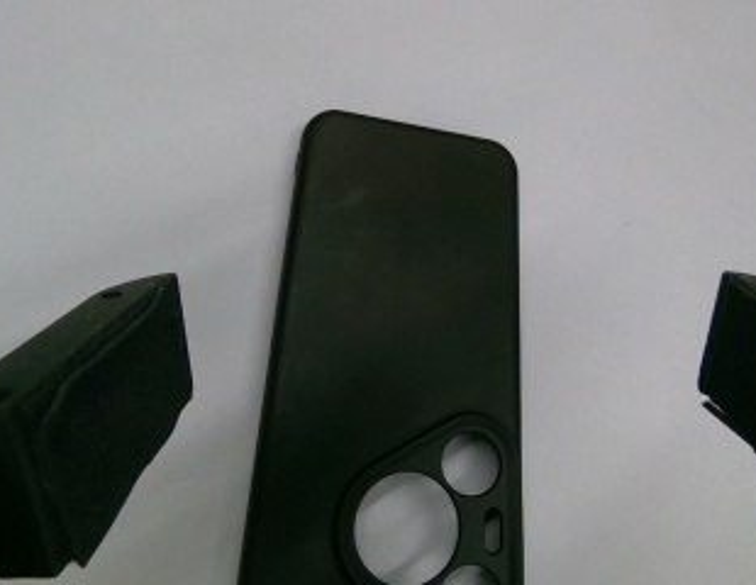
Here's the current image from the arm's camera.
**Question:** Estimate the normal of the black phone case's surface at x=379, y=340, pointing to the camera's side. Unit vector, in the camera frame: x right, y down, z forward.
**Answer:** (0.17, -0.31, -0.94)

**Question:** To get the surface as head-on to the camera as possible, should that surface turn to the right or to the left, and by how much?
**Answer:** Turn it 10° to the left.

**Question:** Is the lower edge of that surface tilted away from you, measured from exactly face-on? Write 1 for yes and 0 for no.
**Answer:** 0

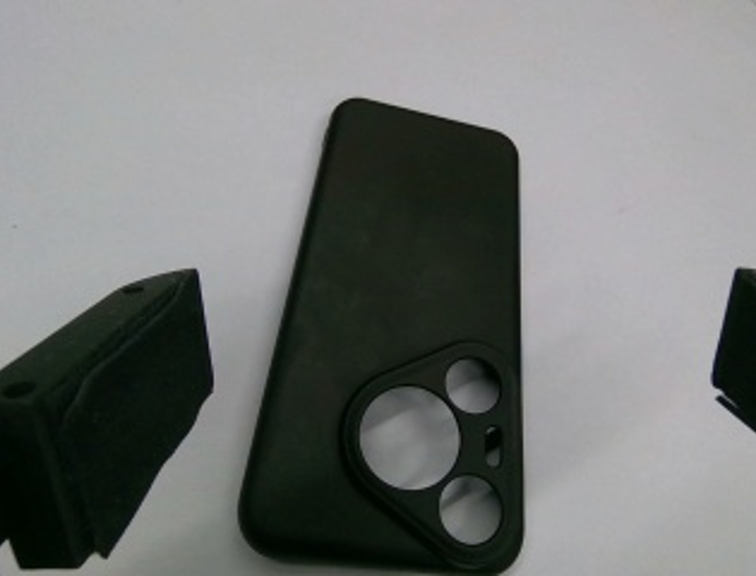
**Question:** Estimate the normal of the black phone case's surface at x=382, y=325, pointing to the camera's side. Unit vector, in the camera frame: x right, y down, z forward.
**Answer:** (0.14, -0.47, -0.87)

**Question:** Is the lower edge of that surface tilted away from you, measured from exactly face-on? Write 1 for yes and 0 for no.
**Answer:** 0

